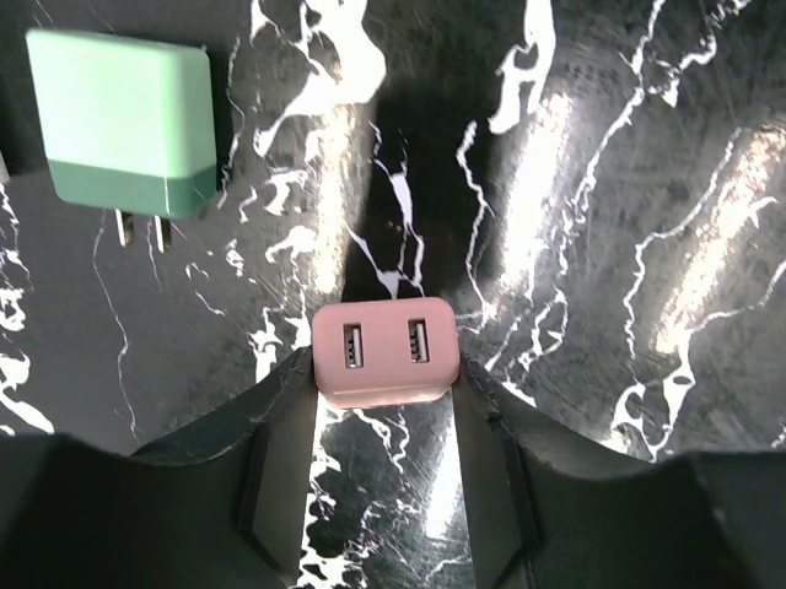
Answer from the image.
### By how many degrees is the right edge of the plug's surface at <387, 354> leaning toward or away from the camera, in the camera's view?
1 degree toward.

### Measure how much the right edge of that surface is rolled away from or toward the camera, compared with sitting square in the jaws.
0 degrees.

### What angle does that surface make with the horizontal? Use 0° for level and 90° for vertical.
44 degrees.

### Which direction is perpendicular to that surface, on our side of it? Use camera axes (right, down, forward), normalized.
(0.00, -0.26, -0.97)

